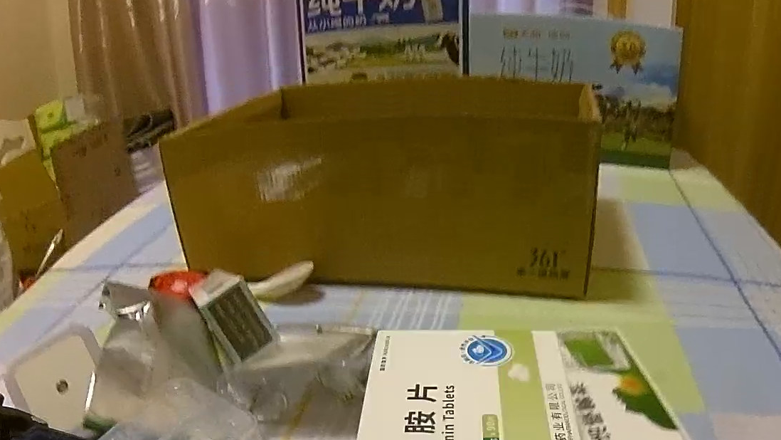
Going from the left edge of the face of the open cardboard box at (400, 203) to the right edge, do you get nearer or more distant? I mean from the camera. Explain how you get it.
Normal (right, down, forward): x=-0.29, y=0.39, z=-0.88
Result: nearer
